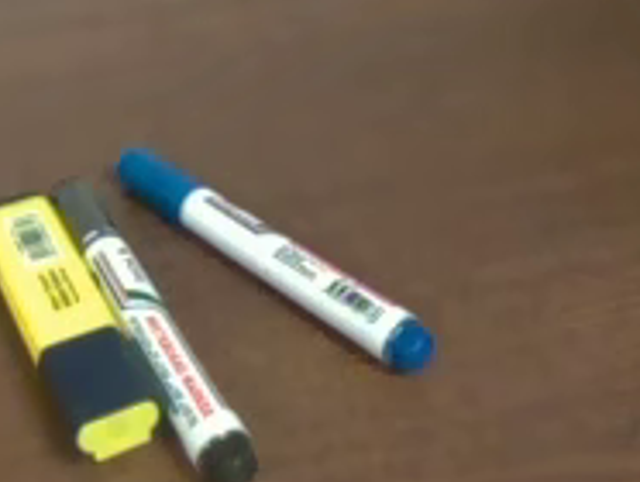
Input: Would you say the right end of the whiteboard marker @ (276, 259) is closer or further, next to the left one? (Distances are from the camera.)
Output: closer
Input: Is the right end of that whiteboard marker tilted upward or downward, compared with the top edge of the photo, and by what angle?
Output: downward by 33°
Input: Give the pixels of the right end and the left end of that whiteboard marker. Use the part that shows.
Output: (429, 360) and (122, 157)
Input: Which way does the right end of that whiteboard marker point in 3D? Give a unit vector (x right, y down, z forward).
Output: [0.70, 0.44, -0.56]
